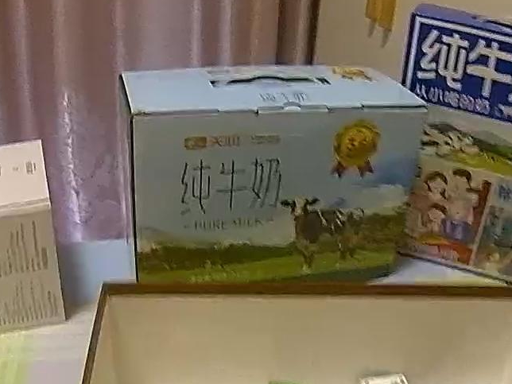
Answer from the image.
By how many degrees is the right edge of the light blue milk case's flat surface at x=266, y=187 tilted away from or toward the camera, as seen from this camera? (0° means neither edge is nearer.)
away from the camera by 20 deg
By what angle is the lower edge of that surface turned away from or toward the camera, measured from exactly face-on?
away from the camera by 28 deg
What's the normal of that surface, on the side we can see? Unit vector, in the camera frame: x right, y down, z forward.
(0.29, 0.46, -0.84)
